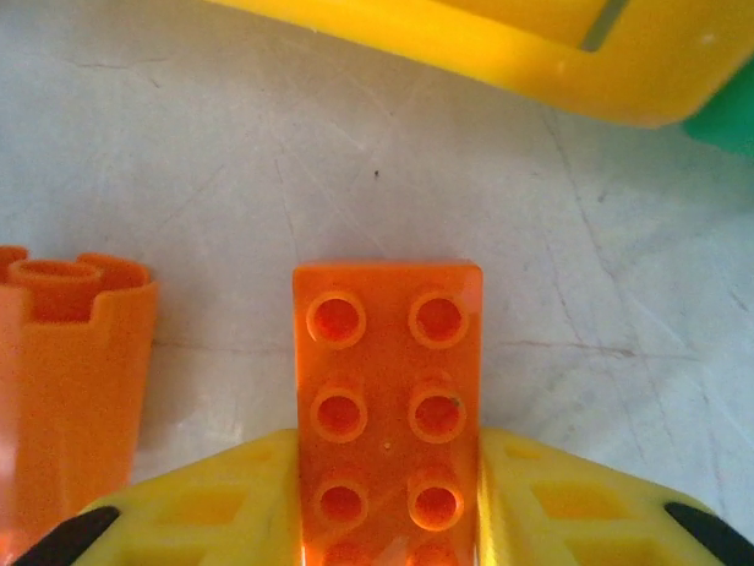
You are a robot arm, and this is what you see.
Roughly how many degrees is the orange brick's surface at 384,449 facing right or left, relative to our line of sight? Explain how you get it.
Normal (right, down, forward): [-0.02, 0.12, -0.99]
Result: 0°
